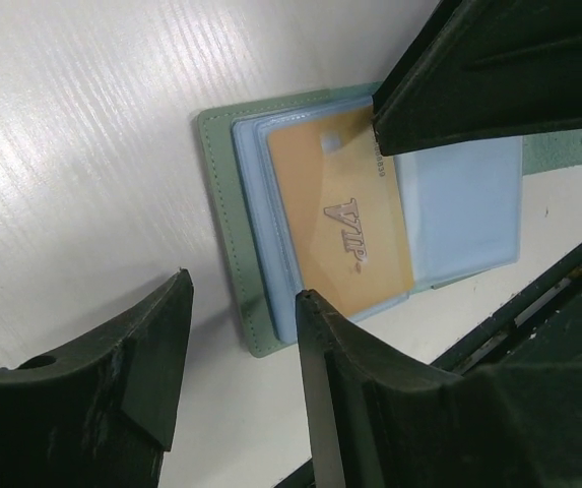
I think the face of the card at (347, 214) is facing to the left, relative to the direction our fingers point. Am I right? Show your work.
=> Normal (right, down, forward): x=0.40, y=0.13, z=-0.91
Fingers: x=-0.05, y=-0.76, z=0.65
Result: No.
